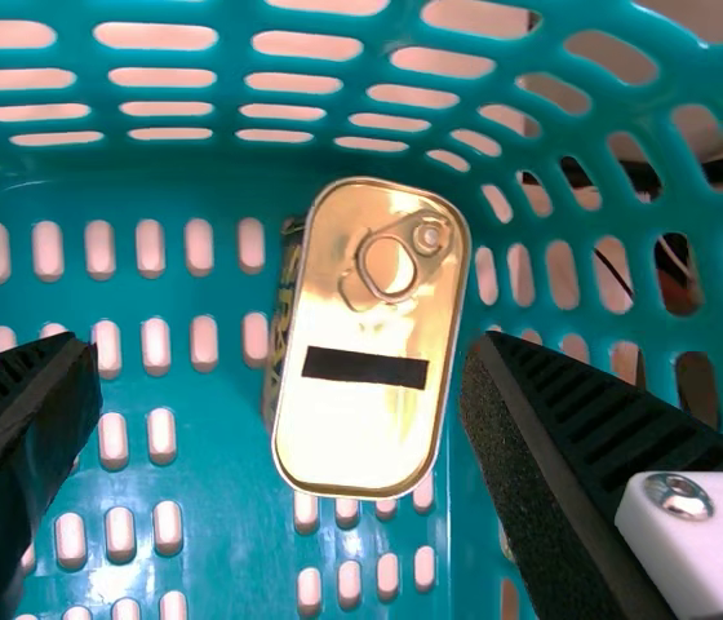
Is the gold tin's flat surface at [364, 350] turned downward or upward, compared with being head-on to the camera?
Downward.
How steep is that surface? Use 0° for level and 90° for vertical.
2°.
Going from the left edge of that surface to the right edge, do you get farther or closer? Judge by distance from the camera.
Farther.
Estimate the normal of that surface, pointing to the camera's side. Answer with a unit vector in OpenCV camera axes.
(0.30, 0.08, -0.95)
